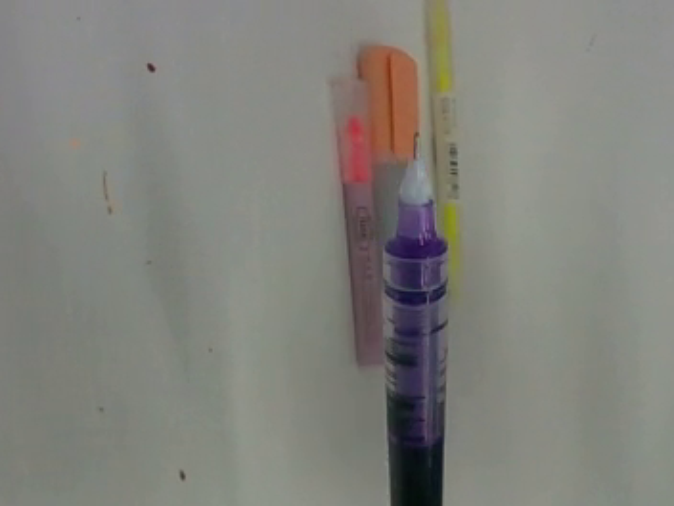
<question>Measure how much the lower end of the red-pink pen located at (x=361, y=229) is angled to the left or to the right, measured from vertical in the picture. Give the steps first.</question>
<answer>Ends: lower (x=373, y=365); upper (x=347, y=79)
Result: To the right by 5°.</answer>
